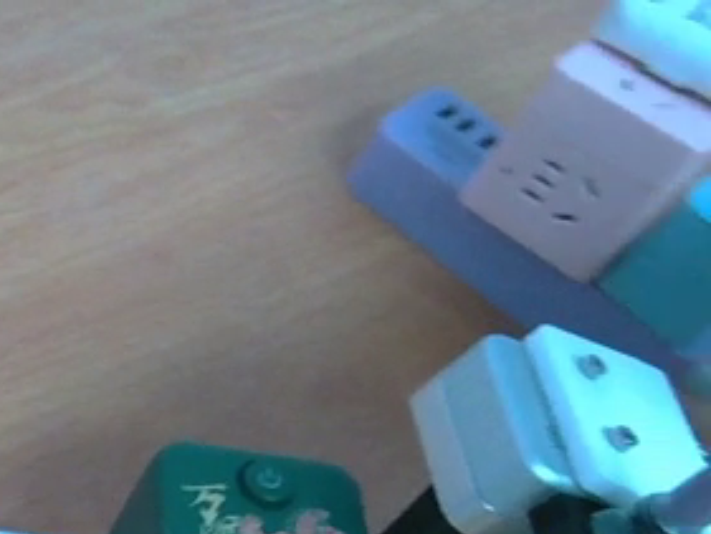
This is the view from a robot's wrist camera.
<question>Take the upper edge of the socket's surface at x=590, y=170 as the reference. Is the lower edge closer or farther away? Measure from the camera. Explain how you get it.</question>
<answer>Normal (right, down, forward): [-0.48, 0.39, -0.79]
Result: farther away</answer>
